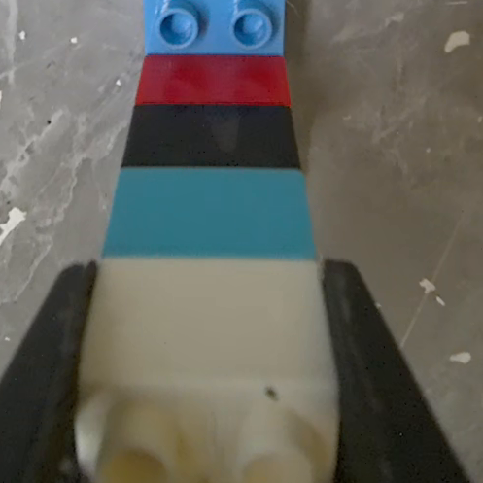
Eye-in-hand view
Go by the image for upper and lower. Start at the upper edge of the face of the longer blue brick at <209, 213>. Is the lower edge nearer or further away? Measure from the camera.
nearer
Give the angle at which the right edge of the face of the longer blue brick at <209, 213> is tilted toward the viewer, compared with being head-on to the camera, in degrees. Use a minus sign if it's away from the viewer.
-1
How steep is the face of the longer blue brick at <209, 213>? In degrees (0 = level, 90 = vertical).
88 degrees
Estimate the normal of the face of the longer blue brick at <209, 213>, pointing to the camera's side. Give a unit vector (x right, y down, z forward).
x=0.03, y=-0.76, z=-0.65
